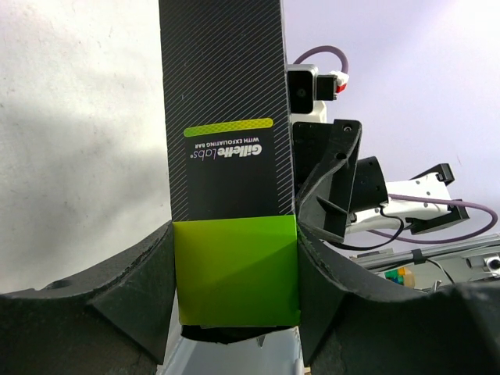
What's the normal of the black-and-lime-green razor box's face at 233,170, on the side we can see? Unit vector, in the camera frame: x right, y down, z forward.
x=-0.16, y=-0.07, z=-0.98
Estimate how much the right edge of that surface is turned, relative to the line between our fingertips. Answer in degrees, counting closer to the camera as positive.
9
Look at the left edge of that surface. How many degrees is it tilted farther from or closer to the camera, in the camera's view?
12° farther from the camera
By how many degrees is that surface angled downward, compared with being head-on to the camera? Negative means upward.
-7
